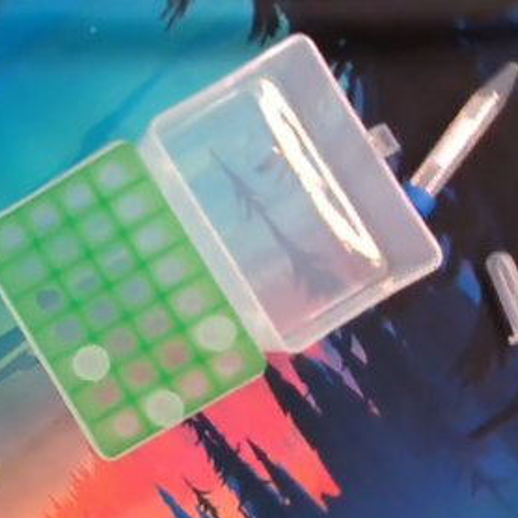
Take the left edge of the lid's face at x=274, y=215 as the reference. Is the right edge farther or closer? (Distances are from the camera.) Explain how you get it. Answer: Normal (right, down, forward): [0.29, -0.09, -0.95]
Result: farther
